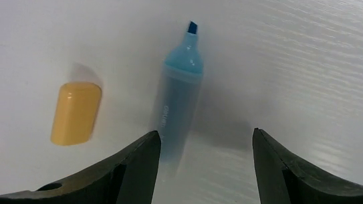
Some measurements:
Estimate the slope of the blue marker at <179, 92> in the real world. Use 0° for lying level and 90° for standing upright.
0 degrees
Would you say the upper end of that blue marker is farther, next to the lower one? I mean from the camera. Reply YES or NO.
NO
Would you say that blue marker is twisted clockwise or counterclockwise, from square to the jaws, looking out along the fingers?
Clockwise
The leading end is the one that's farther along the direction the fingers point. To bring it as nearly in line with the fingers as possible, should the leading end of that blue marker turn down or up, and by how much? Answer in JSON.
{"turn": "down", "degrees": 59}
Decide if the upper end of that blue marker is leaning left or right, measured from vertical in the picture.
Right
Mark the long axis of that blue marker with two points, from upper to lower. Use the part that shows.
<190, 21> and <168, 161>
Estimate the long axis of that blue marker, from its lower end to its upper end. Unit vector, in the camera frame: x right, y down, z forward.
[0.15, -0.93, -0.34]
